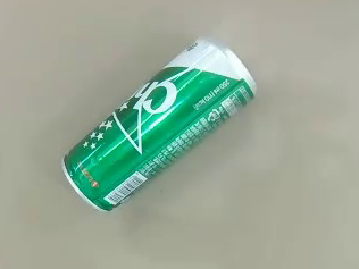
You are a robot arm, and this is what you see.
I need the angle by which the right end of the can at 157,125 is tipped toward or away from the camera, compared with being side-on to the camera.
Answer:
8° toward
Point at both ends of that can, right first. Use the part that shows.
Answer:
236,56 and 78,193
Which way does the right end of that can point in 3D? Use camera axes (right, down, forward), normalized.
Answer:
[0.76, -0.64, -0.10]
